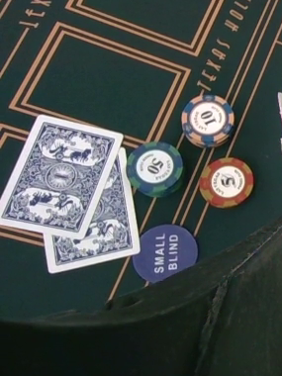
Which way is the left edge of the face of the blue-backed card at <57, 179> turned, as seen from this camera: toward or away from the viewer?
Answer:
away
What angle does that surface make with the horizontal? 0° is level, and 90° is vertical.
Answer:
2°
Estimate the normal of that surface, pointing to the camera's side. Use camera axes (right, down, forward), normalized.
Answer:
[-0.35, -0.07, -0.93]
